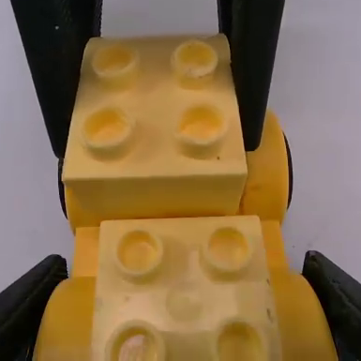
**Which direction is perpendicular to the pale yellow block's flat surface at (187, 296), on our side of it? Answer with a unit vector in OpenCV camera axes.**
(0.01, -0.47, -0.88)

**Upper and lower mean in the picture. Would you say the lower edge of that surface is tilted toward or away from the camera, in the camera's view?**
Toward

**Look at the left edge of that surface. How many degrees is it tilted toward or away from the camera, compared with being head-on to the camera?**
2° toward

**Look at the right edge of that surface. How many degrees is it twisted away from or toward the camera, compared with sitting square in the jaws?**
1° away

